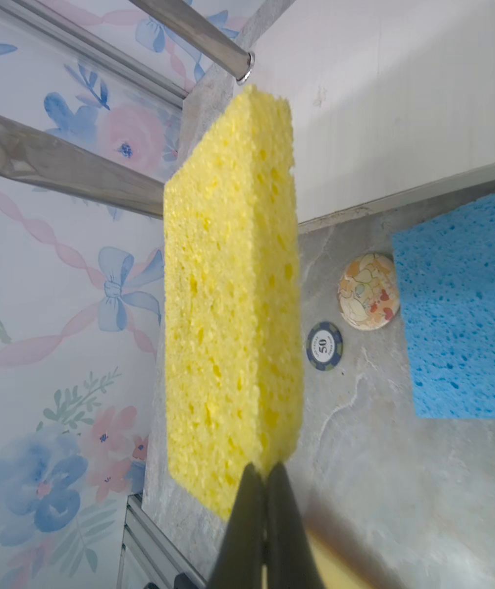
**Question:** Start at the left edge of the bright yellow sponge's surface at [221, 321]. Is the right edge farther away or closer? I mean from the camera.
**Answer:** Closer

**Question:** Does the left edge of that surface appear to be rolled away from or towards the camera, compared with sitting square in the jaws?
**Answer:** Away

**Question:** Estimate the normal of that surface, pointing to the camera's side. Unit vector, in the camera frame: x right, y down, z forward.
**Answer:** [-0.85, -0.03, -0.52]

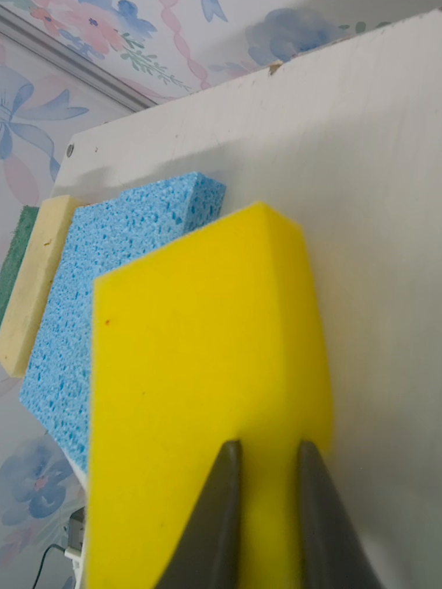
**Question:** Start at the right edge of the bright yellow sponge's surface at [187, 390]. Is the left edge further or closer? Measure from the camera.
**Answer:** Further

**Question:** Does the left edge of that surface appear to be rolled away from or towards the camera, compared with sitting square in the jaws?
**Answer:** Away

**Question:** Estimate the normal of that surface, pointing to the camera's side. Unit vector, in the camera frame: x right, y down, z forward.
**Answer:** [-0.64, -0.19, -0.74]

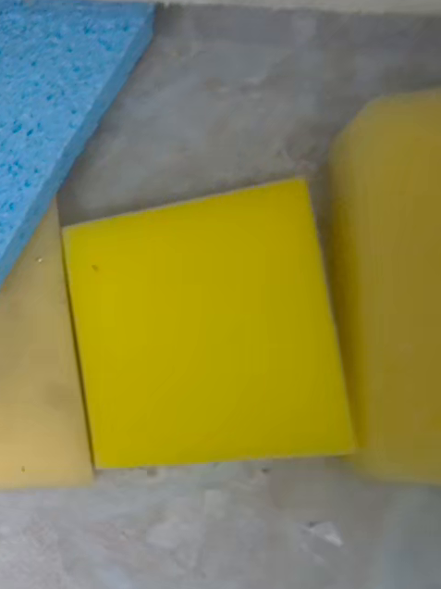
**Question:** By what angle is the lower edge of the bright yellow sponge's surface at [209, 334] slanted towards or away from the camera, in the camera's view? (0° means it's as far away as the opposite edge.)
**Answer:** Towards by 9°

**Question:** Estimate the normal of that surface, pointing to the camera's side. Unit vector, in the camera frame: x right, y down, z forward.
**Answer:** [0.15, -0.20, -0.97]

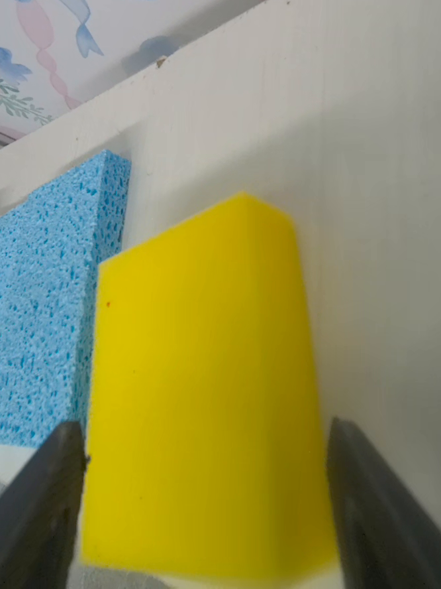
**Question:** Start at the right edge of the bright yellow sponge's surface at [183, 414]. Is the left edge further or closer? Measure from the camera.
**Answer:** Further

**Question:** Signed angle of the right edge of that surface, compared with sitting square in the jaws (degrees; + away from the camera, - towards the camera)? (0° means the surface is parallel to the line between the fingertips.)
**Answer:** -40

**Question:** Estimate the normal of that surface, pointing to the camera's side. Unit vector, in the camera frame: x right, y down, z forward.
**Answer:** [-0.62, -0.24, -0.75]

